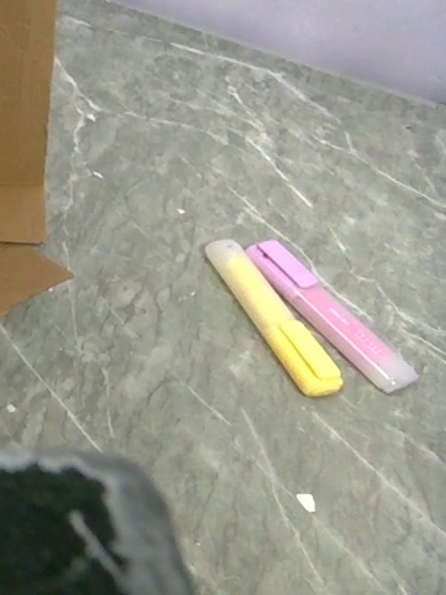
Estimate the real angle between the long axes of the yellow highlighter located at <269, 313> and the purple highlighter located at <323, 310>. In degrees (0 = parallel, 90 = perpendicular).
14°.
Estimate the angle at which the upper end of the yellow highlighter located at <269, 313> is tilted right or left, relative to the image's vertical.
Left by 37°.
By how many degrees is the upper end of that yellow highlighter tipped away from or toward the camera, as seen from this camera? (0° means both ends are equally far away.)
Away by 24°.
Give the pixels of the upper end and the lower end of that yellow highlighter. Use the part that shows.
<215, 240> and <329, 394>
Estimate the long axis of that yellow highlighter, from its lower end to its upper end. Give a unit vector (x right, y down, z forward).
[-0.45, -0.77, 0.44]
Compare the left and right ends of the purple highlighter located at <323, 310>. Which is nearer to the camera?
Right.
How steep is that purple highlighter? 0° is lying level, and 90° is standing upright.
3°.
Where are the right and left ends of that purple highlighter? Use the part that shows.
<402, 387> and <254, 242>
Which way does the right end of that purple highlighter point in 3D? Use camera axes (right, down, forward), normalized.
[0.59, 0.76, -0.25]
